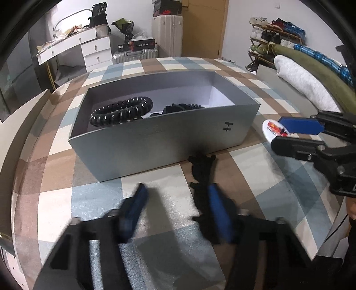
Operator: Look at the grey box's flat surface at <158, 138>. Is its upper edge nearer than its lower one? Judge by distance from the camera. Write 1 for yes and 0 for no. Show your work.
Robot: Normal (right, down, forward): [0.35, 0.70, -0.62]
Result: 1
